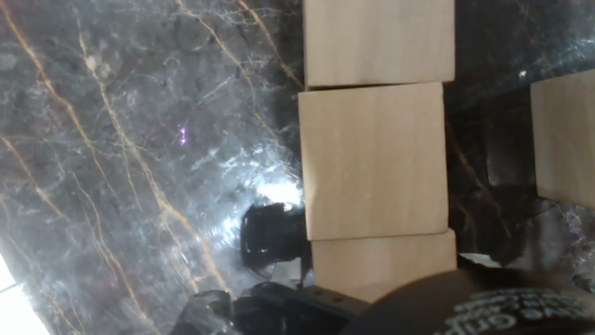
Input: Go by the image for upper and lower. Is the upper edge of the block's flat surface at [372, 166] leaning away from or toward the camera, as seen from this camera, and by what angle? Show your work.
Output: Normal (right, down, forward): x=0.01, y=0.05, z=-1.00
Result: toward the camera by 3°
